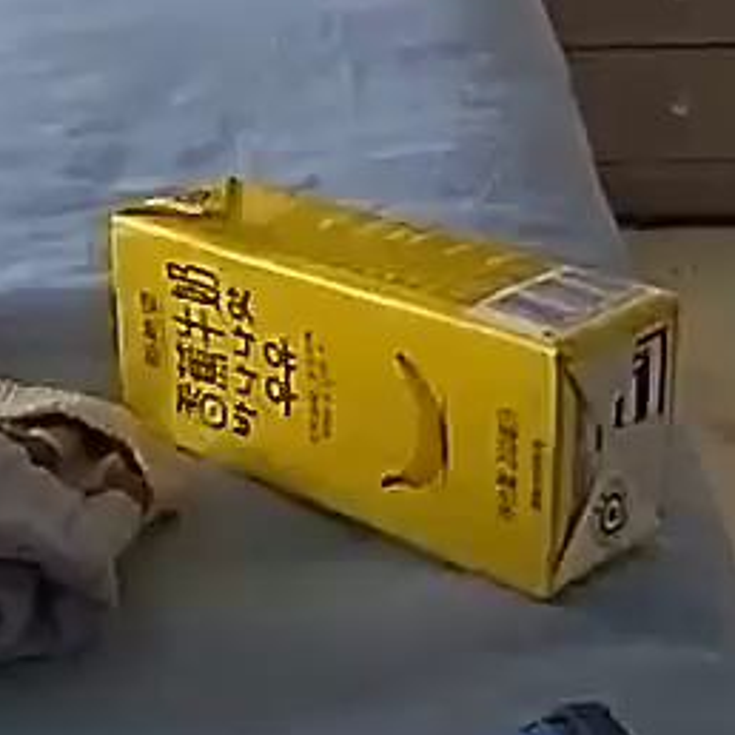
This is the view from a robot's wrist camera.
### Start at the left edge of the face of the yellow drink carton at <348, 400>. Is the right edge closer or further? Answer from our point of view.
closer

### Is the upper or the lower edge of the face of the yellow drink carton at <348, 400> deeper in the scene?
lower

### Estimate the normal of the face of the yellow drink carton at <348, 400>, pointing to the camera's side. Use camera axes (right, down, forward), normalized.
x=-0.69, y=0.28, z=-0.66

